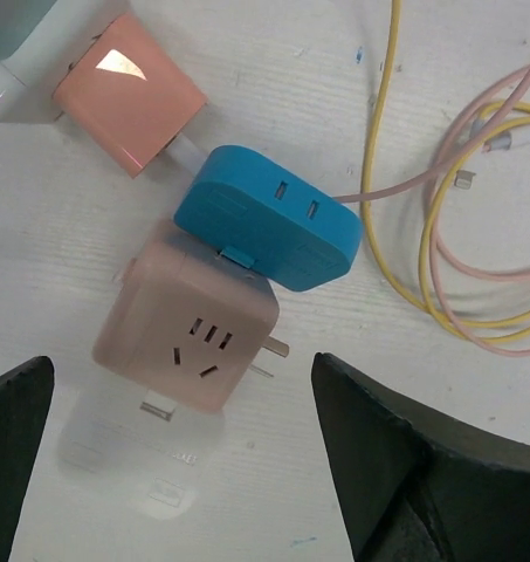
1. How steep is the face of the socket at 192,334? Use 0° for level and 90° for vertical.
2 degrees
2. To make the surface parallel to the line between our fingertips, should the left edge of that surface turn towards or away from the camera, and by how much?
Turn it 1 degree towards the camera
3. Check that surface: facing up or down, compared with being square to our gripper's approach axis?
Up
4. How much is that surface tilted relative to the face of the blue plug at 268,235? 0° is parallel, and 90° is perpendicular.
42 degrees
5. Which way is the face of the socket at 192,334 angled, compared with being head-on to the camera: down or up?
Down
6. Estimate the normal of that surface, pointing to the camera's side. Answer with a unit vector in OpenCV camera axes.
x=0.12, y=0.34, z=-0.93
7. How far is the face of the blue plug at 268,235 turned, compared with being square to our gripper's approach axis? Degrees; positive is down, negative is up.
12
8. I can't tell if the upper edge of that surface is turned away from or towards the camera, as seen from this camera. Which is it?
Towards
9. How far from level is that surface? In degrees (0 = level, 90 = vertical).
44 degrees
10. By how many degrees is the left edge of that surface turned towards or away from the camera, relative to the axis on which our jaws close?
18 degrees away
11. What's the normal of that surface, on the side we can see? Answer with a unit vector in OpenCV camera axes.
x=-0.24, y=0.82, z=-0.52
